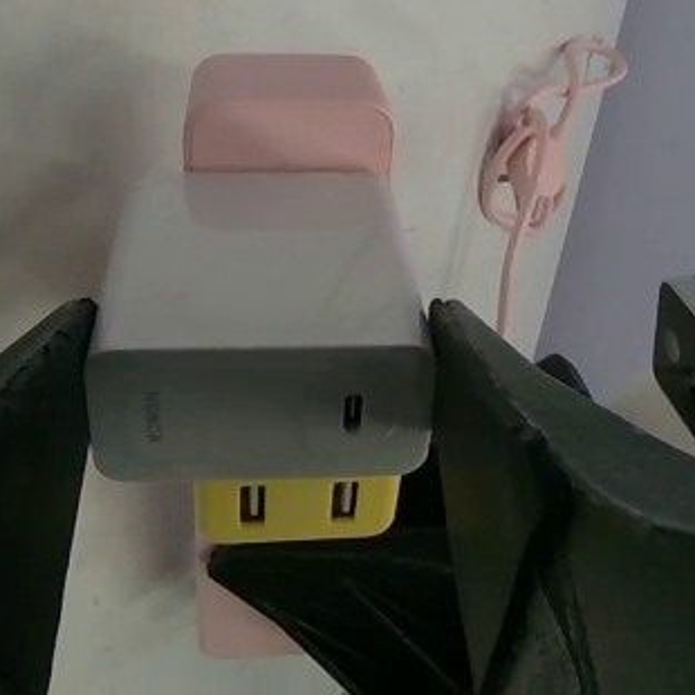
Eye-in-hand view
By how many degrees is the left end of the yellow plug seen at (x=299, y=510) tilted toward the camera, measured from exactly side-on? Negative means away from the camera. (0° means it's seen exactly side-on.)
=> 4
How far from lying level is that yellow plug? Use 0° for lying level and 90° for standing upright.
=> 54 degrees
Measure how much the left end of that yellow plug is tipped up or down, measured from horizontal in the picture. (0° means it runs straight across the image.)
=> 3 degrees down
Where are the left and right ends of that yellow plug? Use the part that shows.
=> (x=196, y=516) and (x=402, y=504)
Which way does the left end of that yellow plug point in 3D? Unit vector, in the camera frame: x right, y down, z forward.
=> [-0.99, 0.04, -0.13]
